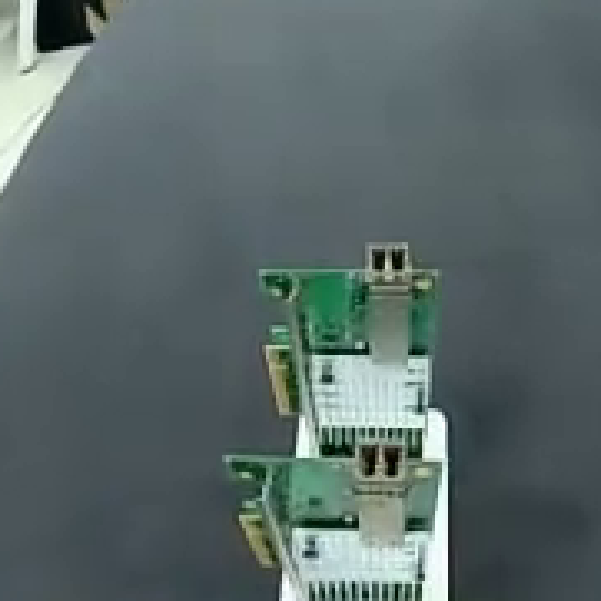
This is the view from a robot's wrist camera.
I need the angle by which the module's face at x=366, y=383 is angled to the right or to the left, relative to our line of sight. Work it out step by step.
Normal (right, down, forward): x=-0.12, y=0.75, z=-0.65
Result: 7° left
